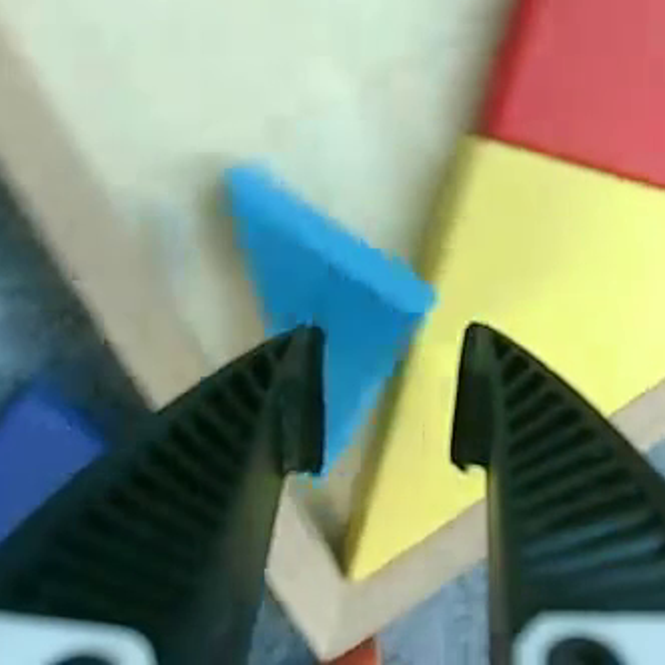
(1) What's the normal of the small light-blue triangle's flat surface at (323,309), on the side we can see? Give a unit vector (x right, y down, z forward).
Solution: [-0.43, 0.51, -0.75]
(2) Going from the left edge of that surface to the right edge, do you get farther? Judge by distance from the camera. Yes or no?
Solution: No.
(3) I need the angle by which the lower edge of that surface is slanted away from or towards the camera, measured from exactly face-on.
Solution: Away by 33°.
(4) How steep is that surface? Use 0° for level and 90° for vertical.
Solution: 33°.
